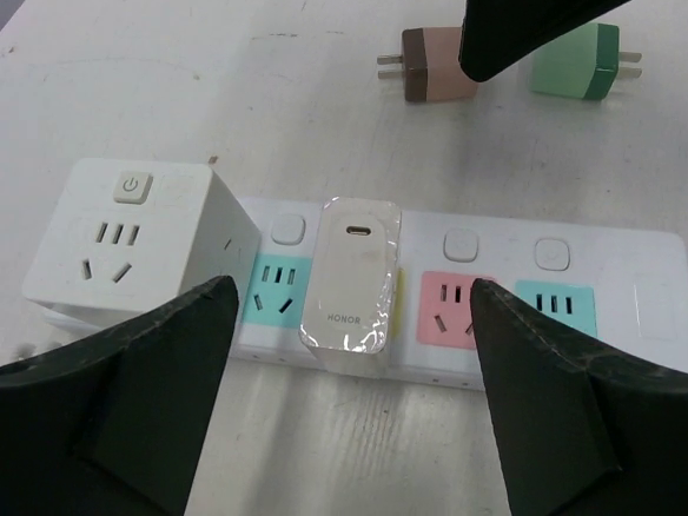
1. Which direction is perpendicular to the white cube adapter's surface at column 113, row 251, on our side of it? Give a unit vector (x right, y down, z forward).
x=-0.12, y=-0.36, z=-0.93
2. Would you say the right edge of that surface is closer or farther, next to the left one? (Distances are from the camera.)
closer
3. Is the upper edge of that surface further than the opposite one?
yes
